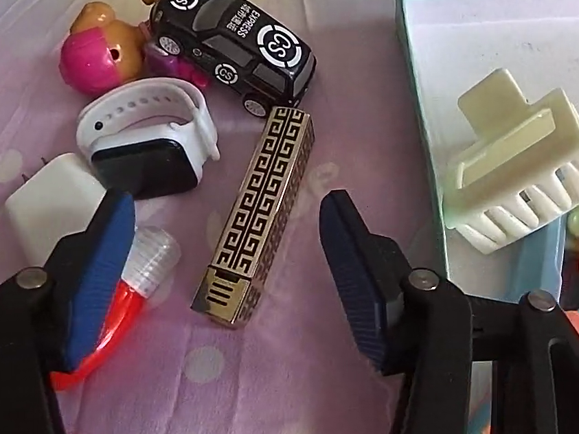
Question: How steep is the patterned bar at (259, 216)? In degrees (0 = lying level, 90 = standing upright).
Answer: 1 deg.

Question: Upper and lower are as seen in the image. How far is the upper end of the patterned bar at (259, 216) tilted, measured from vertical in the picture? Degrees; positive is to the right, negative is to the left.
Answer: 20

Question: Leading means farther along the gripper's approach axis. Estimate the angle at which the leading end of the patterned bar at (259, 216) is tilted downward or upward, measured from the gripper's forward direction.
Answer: 42 deg up.

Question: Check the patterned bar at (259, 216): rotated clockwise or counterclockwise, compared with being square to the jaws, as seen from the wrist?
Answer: CW.

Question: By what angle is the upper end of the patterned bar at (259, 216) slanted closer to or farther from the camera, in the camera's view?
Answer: 17 deg farther.

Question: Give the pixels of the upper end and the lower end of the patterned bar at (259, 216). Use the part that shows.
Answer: (296, 109) and (218, 322)

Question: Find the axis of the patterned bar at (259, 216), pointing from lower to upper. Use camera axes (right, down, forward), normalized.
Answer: x=0.29, y=-0.91, z=0.30

